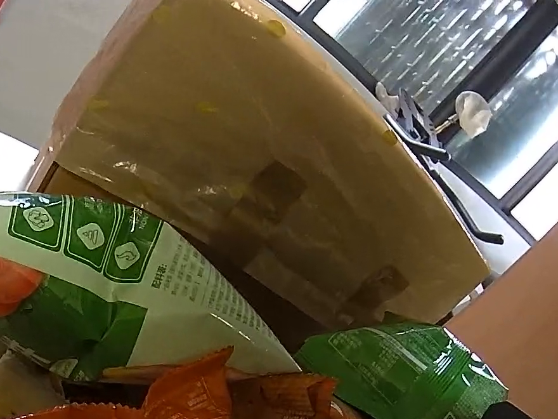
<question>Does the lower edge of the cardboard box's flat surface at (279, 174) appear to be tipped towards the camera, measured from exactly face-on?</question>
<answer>no</answer>
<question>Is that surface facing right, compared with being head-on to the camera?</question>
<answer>yes</answer>
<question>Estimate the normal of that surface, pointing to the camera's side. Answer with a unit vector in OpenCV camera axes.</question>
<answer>x=0.28, y=0.43, z=-0.86</answer>
